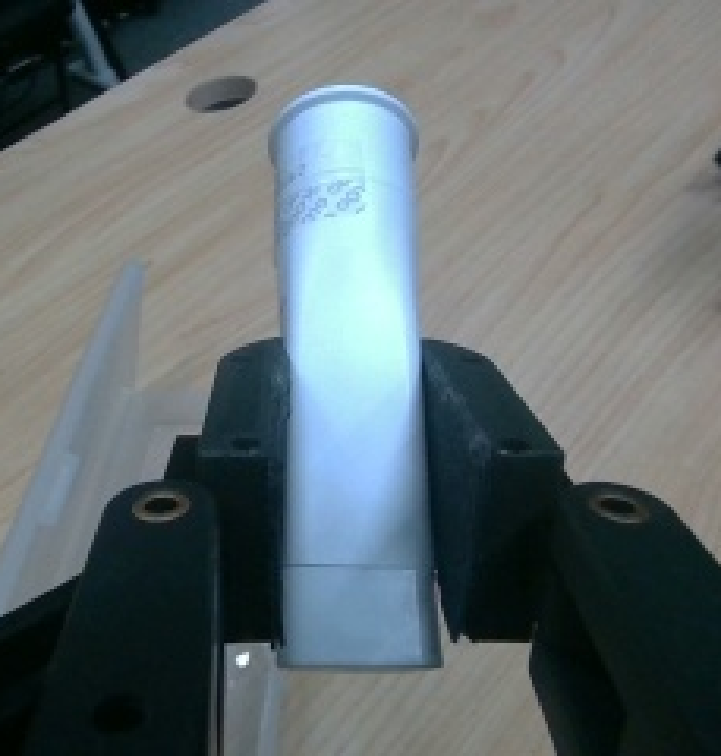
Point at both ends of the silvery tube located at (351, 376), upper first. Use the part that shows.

(343, 85) and (358, 666)

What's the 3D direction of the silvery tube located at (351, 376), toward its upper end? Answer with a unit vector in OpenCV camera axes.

(-0.03, -0.93, 0.38)

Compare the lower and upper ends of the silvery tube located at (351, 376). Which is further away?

Upper.

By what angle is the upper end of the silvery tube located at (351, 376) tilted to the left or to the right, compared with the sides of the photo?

2° left.

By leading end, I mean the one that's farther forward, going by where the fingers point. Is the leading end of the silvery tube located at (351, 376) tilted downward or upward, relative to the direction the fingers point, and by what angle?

50° up.

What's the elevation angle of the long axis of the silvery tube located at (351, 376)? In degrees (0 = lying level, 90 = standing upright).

18°.

